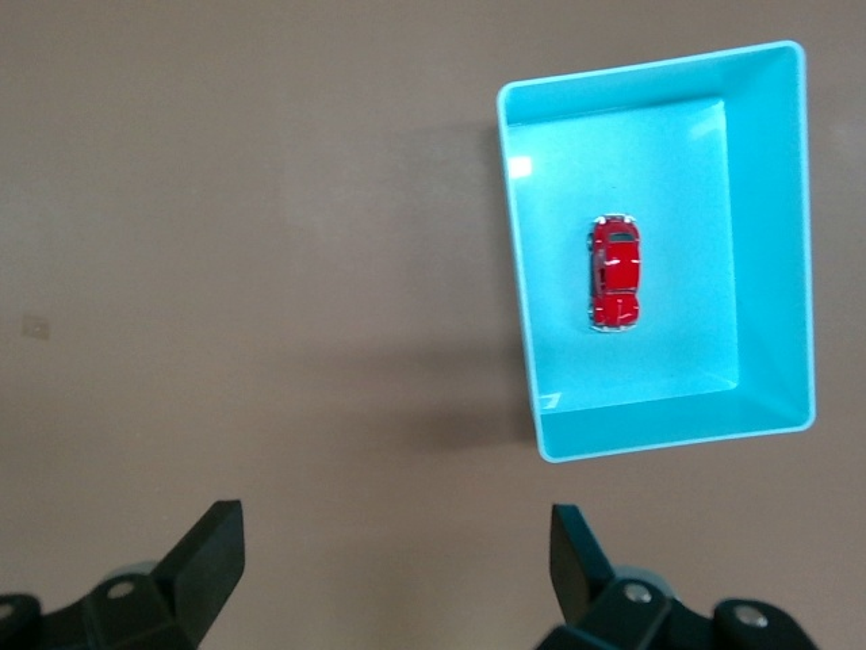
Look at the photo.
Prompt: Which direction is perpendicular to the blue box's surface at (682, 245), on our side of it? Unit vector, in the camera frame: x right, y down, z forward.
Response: [-0.03, 0.15, -0.99]

